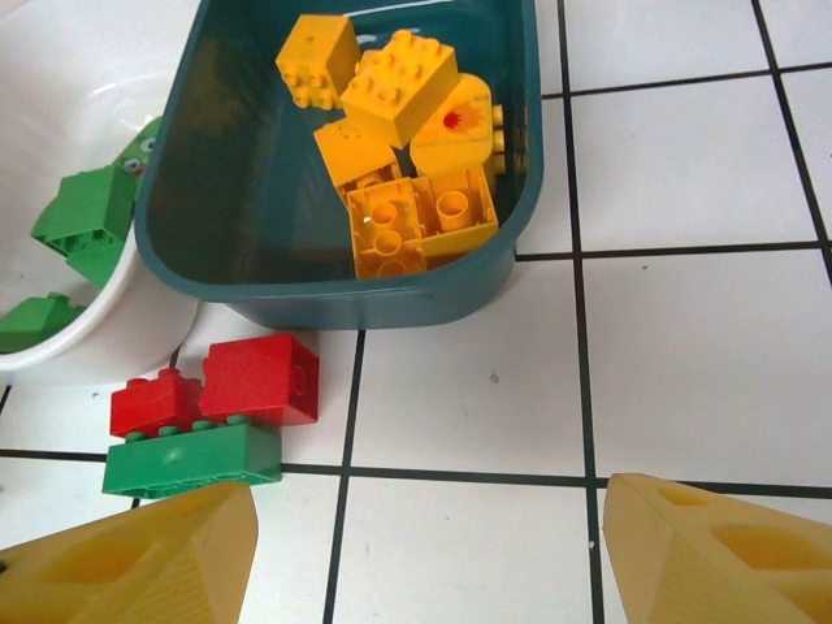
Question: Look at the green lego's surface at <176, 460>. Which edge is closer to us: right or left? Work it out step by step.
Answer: Normal (right, down, forward): x=-0.22, y=-0.41, z=-0.89
Result: right

